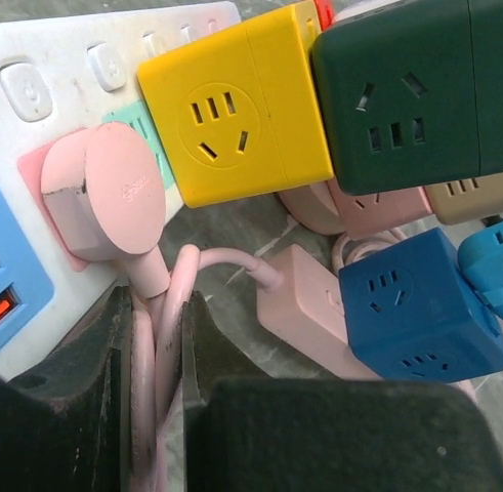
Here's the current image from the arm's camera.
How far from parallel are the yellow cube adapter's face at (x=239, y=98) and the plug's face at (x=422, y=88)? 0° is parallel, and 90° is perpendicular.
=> 2 deg.
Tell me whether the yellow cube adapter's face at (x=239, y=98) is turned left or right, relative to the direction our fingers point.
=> Left.
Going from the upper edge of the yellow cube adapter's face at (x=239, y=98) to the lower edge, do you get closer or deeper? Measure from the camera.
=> Deeper.
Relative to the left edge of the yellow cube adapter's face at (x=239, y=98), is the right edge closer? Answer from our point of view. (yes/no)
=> Yes.
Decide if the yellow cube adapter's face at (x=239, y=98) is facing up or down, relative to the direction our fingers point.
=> Up.
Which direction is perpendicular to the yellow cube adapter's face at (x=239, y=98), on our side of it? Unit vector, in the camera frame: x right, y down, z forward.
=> x=-0.18, y=0.47, z=-0.87
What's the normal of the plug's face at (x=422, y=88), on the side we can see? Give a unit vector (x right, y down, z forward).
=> x=-0.19, y=0.44, z=-0.88
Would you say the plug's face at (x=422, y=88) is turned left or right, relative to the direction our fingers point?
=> Left.
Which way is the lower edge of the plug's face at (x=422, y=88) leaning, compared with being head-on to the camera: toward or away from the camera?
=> Away.
